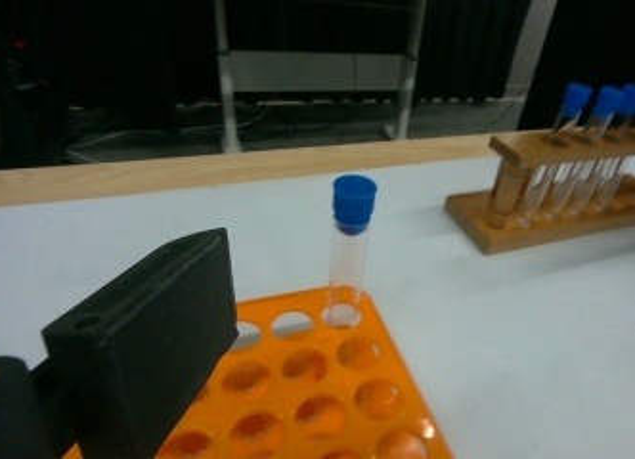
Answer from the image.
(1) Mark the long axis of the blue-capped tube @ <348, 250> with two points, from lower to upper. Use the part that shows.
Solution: <340, 326> and <356, 174>
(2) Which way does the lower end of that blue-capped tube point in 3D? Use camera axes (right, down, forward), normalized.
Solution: x=-0.04, y=0.80, z=0.60
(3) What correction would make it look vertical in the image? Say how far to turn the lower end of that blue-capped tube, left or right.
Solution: Turn it 6° right
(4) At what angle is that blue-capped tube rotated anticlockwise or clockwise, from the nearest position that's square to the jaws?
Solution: 9° clockwise
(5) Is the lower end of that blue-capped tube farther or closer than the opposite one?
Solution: Farther
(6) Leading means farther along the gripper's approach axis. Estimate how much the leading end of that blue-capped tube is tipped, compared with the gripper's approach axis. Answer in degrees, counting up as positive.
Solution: -71
